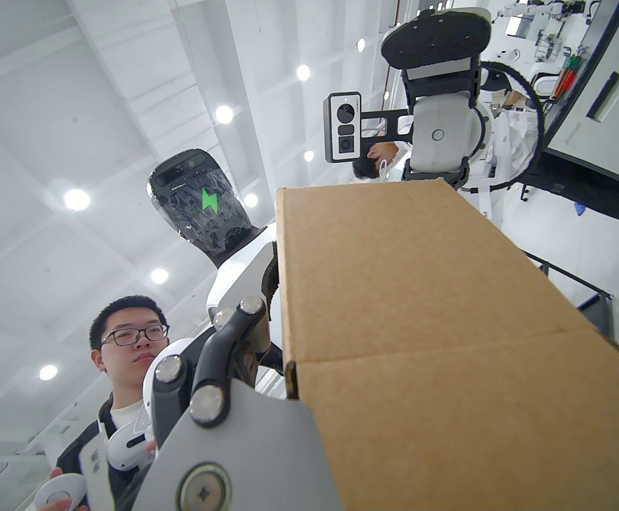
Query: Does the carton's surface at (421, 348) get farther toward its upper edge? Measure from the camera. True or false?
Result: True.
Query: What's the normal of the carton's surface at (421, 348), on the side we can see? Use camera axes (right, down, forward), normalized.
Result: (-0.02, -0.68, -0.73)
